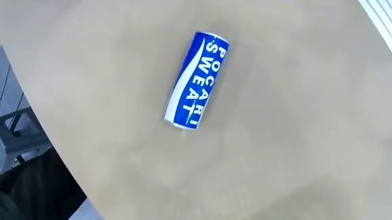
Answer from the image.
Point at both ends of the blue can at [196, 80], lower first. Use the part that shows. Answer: [179, 127] and [213, 34]
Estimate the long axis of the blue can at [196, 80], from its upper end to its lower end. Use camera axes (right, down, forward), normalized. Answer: (-0.33, 0.94, 0.11)
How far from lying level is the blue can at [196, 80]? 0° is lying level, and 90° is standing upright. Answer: 1 degree
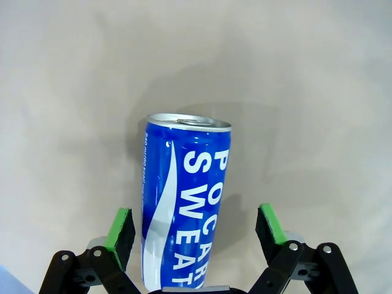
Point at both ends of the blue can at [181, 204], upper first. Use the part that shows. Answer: [185, 114] and [177, 293]
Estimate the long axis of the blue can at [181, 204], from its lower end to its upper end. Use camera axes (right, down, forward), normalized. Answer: (0.07, -0.97, -0.24)
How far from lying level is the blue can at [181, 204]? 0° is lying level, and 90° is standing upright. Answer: 1 degree
